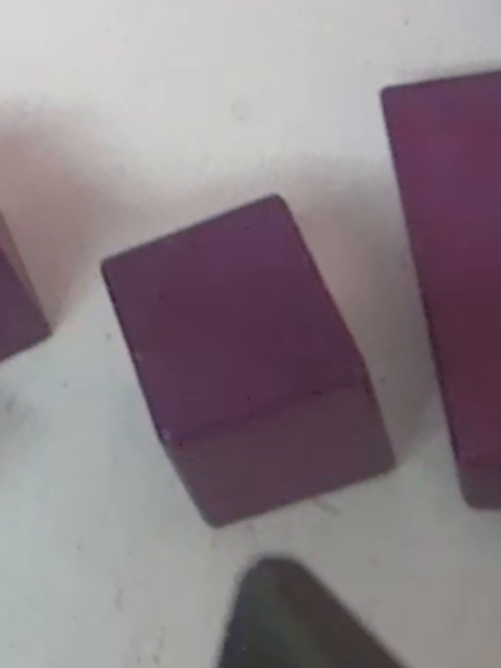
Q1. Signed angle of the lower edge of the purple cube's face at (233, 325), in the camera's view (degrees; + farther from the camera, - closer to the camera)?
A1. -24

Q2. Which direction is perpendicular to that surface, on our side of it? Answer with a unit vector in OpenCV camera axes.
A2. [-0.17, -0.40, -0.90]

